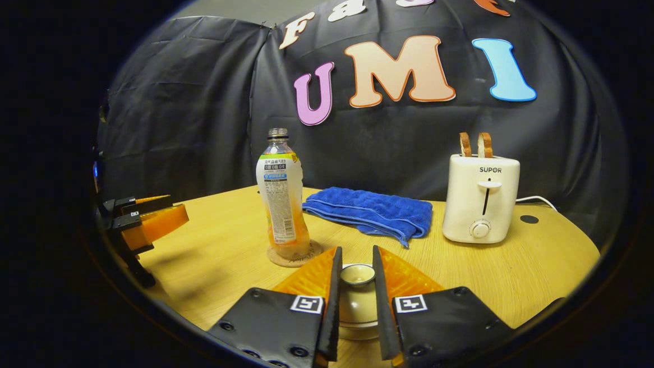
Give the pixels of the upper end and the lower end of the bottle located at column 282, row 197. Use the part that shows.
column 277, row 128 and column 297, row 266
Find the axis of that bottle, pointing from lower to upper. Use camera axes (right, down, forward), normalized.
[-0.06, -0.98, -0.18]
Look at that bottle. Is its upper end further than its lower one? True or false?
false
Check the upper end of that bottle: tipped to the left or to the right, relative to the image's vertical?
left
